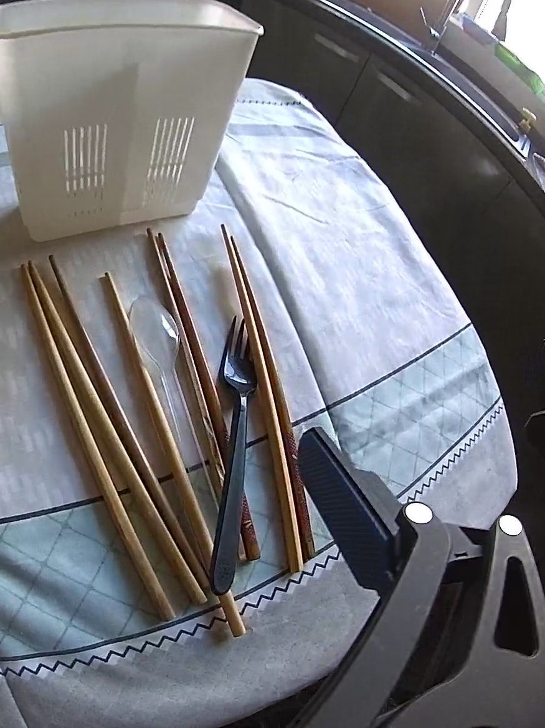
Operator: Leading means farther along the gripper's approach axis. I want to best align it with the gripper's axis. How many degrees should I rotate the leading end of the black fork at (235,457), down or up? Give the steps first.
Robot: Ends: upper (240,317); lower (221,595)
Axis, lower to upper (right, down, forward): (-0.05, -0.78, 0.63)
Fingers: (-0.34, -0.36, 0.87)
Result: turn it 31 degrees down
